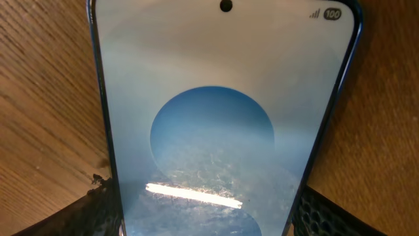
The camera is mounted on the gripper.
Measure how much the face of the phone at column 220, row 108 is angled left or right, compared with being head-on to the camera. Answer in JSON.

{"direction": "none", "degrees": 0}

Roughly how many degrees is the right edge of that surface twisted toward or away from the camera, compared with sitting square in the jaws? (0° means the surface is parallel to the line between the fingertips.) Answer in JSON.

{"direction": "toward", "degrees": 2}

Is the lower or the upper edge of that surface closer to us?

Upper.

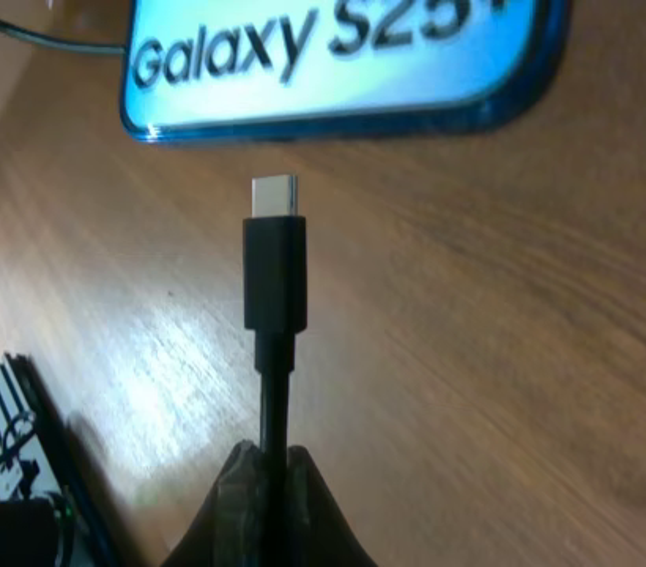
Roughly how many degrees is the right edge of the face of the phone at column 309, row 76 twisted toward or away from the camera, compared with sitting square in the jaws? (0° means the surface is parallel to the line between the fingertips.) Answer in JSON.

{"direction": "toward", "degrees": 38}

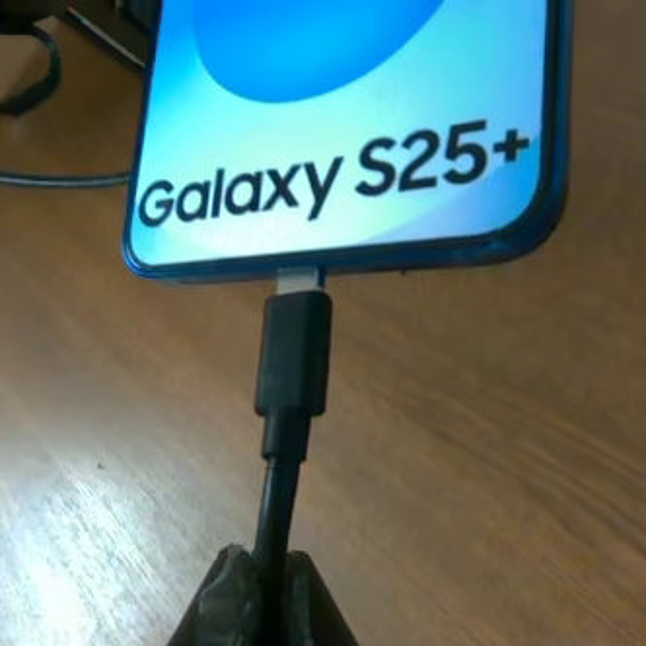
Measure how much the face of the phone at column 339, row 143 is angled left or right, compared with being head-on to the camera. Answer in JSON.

{"direction": "left", "degrees": 29}

